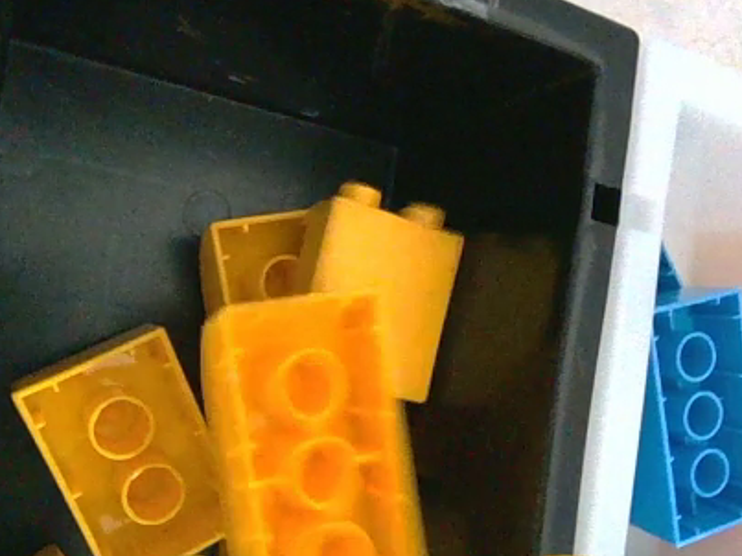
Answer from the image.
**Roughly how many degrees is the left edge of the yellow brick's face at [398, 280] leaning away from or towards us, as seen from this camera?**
Towards by 28°.

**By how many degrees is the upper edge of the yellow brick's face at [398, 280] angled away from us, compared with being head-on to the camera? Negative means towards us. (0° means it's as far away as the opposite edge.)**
0

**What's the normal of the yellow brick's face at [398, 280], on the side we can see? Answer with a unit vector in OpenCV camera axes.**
x=0.43, y=-0.01, z=-0.90

